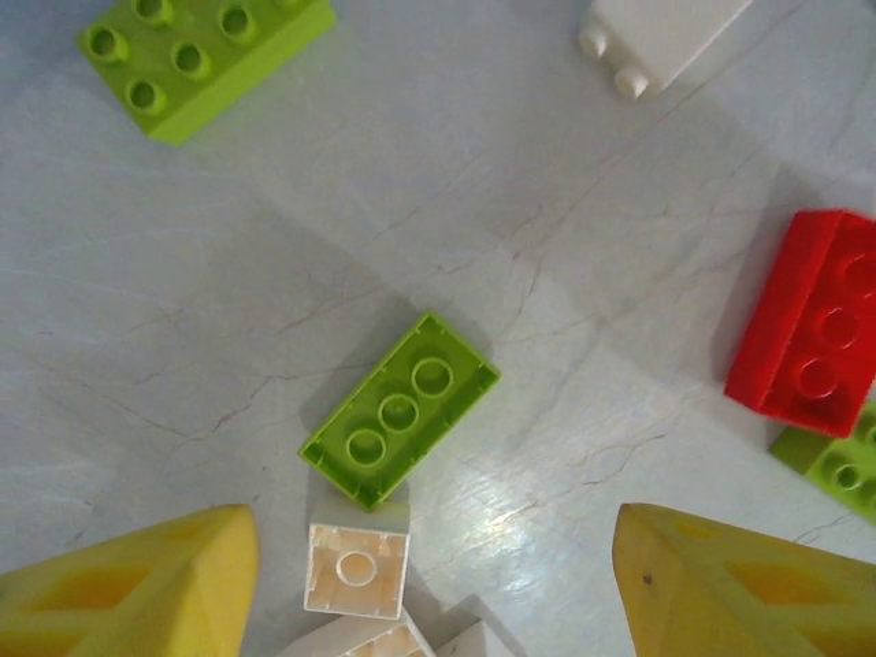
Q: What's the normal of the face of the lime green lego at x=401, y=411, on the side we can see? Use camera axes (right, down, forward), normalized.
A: x=0.03, y=0.21, z=-0.98
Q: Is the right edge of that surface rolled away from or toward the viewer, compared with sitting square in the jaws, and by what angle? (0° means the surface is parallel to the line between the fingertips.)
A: away from the viewer by 1 degree
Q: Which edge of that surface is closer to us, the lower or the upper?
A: the upper edge
